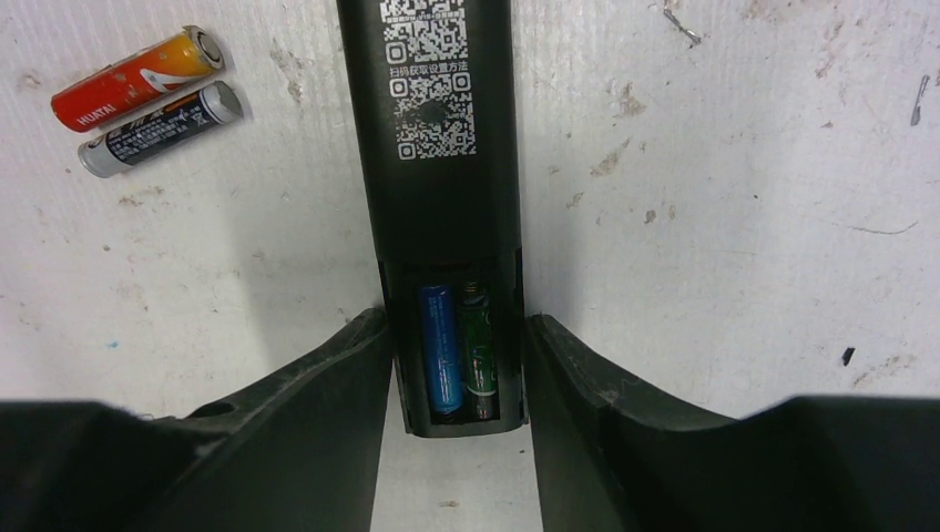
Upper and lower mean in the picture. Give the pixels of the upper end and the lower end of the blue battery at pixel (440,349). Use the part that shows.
(434,286) and (447,414)
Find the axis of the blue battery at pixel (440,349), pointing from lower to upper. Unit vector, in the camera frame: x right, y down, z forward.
(-0.06, -0.93, -0.35)
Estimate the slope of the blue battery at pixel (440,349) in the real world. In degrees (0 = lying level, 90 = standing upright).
1 degree
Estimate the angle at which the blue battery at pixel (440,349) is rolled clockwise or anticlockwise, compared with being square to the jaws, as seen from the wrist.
anticlockwise by 5 degrees
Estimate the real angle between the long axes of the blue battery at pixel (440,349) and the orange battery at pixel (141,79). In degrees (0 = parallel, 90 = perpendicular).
72 degrees
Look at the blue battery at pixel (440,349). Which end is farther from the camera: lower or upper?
lower
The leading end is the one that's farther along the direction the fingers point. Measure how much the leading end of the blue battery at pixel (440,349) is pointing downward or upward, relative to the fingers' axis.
up by 61 degrees
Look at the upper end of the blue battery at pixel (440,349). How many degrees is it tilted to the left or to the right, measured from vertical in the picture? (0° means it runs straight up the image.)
left by 6 degrees
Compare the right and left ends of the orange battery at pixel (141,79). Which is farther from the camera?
left
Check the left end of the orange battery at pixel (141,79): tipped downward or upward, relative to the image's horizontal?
down
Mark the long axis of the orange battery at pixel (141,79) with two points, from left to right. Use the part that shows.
(58,118) and (215,43)
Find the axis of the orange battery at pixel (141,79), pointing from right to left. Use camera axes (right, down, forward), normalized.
(-0.93, 0.34, 0.13)
